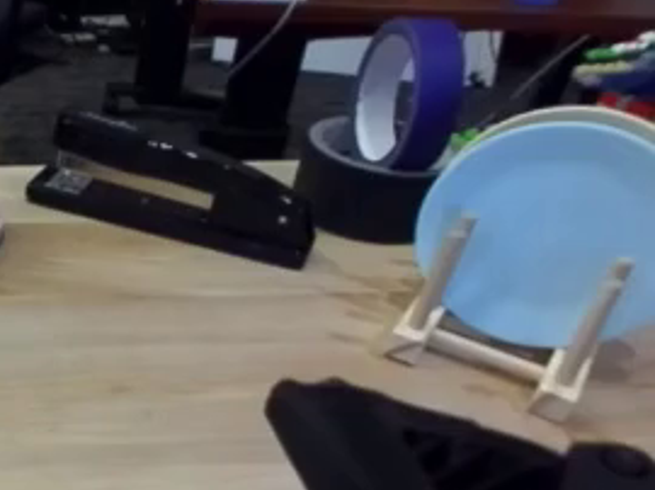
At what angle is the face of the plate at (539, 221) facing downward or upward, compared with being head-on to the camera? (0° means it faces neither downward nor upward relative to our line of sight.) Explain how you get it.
Normal (right, down, forward): [-0.29, 0.26, -0.92]
Result: 14 deg downward
